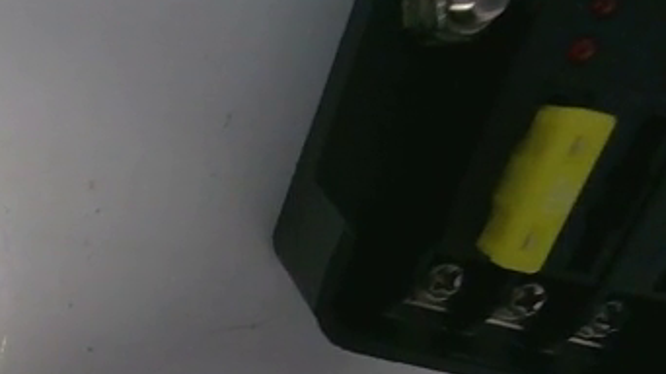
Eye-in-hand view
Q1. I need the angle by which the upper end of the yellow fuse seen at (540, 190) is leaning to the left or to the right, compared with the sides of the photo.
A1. 27° right

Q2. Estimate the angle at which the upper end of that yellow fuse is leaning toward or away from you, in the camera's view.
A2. 2° toward

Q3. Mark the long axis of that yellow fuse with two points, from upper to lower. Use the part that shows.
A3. (582, 108) and (501, 266)

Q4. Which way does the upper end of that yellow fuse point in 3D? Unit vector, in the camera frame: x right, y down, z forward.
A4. x=0.33, y=-0.94, z=-0.10

